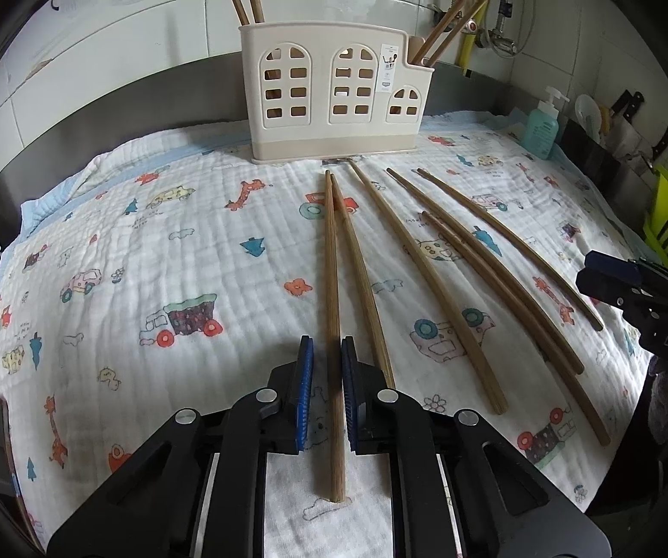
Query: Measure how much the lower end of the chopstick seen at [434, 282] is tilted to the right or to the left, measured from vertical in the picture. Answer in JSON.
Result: {"direction": "right", "degrees": 32}
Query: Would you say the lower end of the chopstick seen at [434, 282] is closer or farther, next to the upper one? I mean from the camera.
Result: Closer
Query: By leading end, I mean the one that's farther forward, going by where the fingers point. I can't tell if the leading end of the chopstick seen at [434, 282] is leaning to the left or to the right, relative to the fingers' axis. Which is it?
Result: Left
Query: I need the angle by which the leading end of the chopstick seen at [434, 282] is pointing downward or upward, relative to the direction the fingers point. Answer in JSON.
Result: {"direction": "up", "degrees": 38}
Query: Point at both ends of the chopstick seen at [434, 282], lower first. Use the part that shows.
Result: [503, 413] and [348, 160]
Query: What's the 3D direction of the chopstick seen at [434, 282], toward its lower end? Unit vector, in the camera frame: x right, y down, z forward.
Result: x=0.32, y=0.77, z=-0.55
